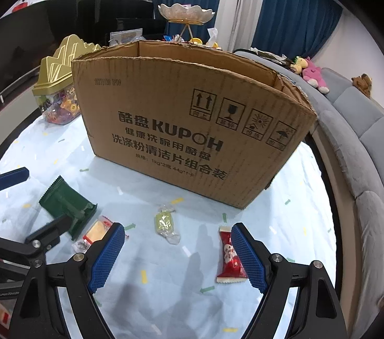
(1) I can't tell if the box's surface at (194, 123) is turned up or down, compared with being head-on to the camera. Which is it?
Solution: Down.
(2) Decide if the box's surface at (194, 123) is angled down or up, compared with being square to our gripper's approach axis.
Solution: Down.
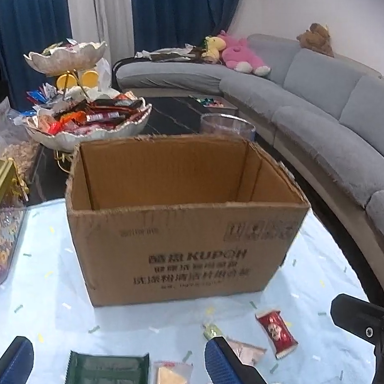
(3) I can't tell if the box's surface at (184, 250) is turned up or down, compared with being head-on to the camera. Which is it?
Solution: Down.
